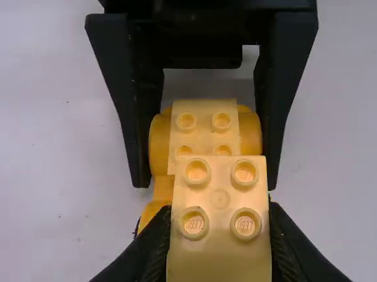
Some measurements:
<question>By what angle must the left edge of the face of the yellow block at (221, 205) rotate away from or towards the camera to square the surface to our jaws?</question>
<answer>Turn it 1° towards the camera.</answer>
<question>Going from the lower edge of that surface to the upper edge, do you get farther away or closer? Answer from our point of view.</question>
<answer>Farther away.</answer>
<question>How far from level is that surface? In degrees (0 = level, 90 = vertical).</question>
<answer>3°.</answer>
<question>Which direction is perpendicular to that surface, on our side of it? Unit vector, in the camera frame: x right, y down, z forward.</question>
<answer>x=-0.12, y=-0.40, z=-0.91</answer>
